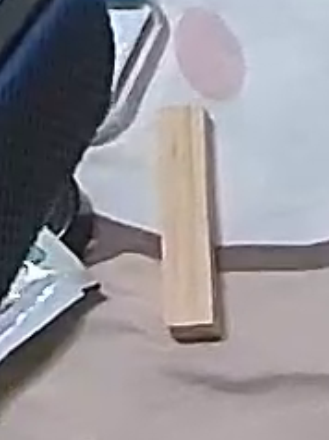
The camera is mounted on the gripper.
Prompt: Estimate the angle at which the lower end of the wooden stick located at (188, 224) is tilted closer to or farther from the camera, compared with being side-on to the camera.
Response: closer to the camera by 32°

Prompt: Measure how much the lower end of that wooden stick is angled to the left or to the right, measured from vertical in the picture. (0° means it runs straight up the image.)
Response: to the right by 3°

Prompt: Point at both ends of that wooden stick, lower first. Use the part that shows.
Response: (196, 343) and (182, 104)

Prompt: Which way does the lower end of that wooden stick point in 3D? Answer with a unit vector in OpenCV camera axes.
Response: (0.00, 0.85, -0.52)

